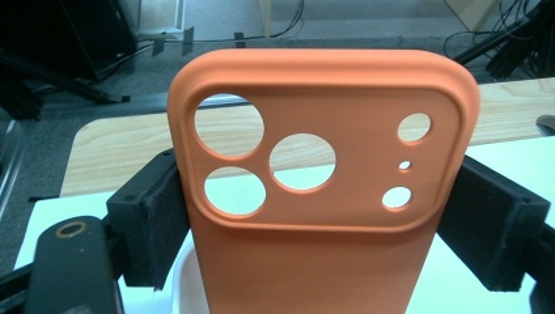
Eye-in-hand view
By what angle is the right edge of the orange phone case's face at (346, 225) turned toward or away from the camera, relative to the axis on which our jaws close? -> toward by 2 degrees
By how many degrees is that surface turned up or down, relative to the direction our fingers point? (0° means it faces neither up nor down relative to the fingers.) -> down by 9 degrees
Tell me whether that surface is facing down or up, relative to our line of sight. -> down
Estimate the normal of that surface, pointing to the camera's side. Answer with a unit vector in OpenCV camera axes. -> (-0.03, 0.44, -0.90)
